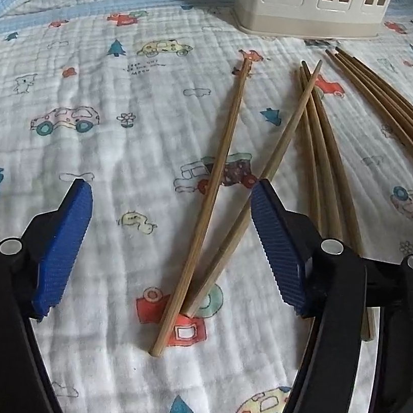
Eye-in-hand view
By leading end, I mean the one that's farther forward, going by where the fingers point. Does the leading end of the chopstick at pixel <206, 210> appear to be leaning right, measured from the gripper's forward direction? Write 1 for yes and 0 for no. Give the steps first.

Ends: upper <246, 58>; lower <156, 356>
Axis, lower to upper (right, down, forward): x=0.25, y=-0.85, z=0.46
Fingers: x=-0.11, y=-0.56, z=0.82
Result: 1

